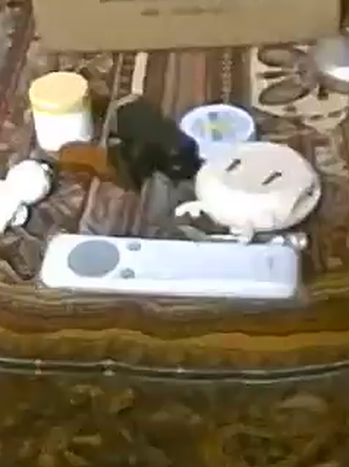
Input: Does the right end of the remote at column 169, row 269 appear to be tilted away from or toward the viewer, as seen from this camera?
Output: Toward the viewer
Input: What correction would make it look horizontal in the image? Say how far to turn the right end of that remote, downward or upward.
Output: Turn it upward by 3°
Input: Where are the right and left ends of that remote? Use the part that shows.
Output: column 301, row 273 and column 38, row 261
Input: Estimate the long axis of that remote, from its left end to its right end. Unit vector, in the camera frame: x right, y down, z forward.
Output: [0.98, 0.04, -0.17]
